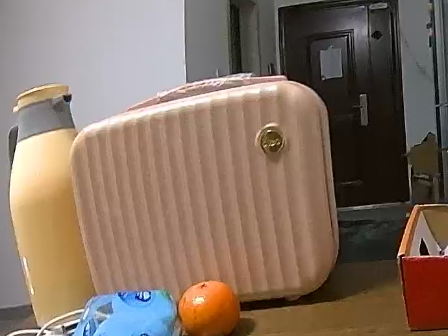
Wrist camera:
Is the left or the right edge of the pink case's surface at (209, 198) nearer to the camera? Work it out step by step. Normal (right, down, forward): x=-0.29, y=0.10, z=-0.95
Result: The right edge
